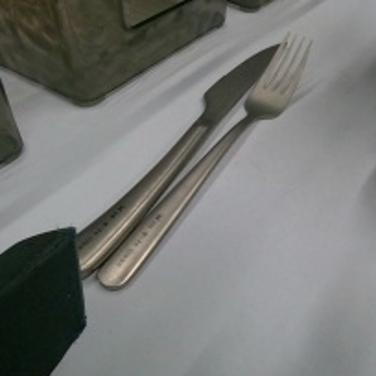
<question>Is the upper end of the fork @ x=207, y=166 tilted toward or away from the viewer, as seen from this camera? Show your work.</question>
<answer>Ends: upper x=314, y=45; lower x=103, y=285
Axis, lower to upper (right, down, forward): x=0.53, y=-0.61, z=0.59
Result: Away from the viewer</answer>
